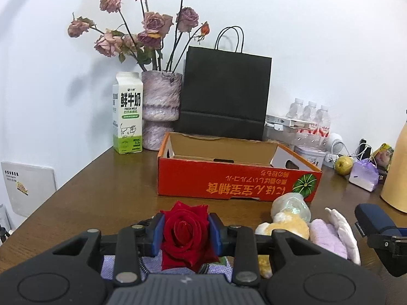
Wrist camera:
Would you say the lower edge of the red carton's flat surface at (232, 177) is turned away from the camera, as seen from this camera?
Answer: yes
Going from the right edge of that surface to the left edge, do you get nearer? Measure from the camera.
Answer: yes
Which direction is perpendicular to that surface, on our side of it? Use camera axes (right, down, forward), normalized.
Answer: [0.08, 0.34, -0.94]
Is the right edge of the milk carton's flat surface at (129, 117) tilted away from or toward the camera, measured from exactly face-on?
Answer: away
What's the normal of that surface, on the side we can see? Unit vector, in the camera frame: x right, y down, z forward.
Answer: [0.61, 0.27, -0.74]
